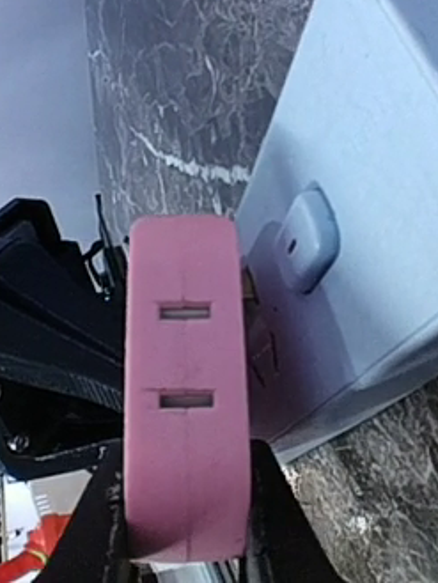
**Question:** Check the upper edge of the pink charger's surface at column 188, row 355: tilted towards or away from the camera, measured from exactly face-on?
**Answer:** away from the camera

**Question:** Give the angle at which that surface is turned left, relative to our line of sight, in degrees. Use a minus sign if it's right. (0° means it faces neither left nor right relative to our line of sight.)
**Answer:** -1

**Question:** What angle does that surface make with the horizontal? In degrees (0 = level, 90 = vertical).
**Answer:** 84 degrees

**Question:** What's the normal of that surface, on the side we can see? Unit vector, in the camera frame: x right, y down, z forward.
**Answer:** x=0.05, y=-0.44, z=-0.89

